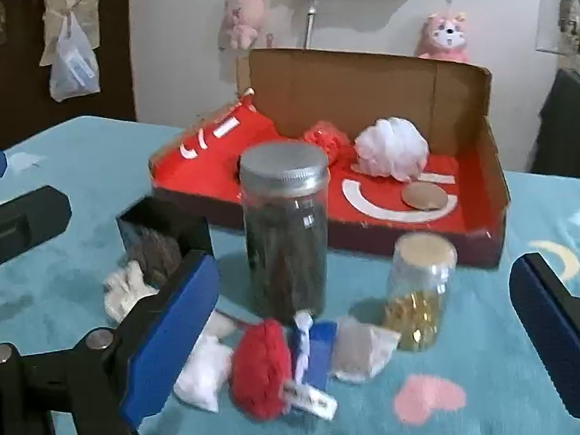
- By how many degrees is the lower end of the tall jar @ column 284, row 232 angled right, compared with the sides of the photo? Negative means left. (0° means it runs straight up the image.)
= 5
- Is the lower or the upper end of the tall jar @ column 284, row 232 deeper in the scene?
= Lower
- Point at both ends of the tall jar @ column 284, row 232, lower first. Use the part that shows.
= column 293, row 323 and column 278, row 141
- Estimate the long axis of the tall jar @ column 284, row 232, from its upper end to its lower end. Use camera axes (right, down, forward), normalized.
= (0.05, 0.86, 0.50)
